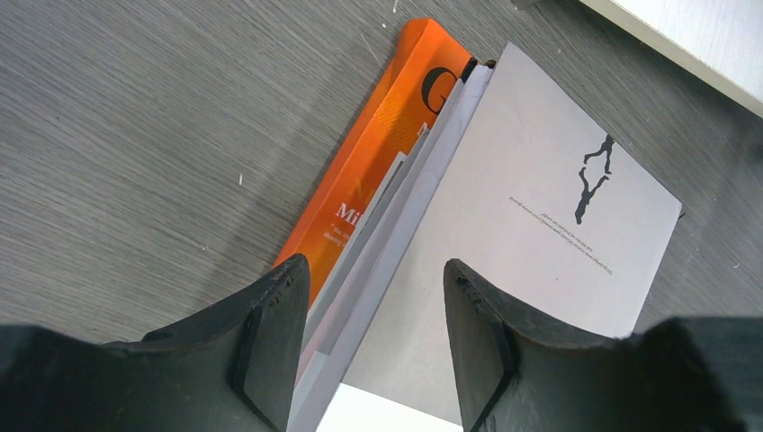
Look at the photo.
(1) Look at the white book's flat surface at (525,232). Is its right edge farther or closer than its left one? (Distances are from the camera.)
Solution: farther
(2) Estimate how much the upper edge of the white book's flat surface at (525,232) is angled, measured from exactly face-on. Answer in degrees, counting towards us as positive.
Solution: 6
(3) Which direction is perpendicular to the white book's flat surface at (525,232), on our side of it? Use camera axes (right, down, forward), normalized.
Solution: x=0.39, y=0.05, z=-0.92
